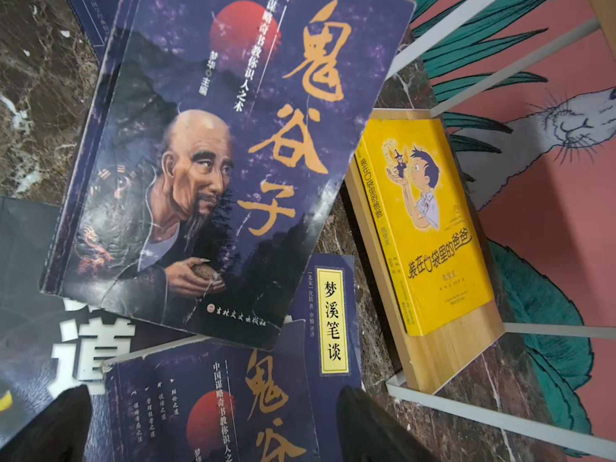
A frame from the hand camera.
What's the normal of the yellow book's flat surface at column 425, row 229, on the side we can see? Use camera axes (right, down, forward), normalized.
x=0.64, y=-0.23, z=-0.73

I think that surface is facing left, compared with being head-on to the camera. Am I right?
no

